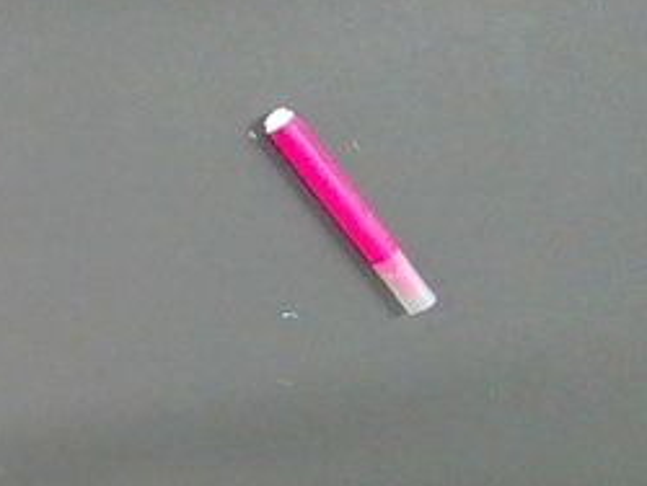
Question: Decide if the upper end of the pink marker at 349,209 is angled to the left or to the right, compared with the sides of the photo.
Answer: Left

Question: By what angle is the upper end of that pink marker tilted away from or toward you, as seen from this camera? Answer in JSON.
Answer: {"direction": "toward", "degrees": 18}

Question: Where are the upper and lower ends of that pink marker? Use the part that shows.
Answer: 272,112 and 427,308

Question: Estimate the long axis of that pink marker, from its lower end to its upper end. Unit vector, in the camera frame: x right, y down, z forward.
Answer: [-0.57, -0.76, -0.32]

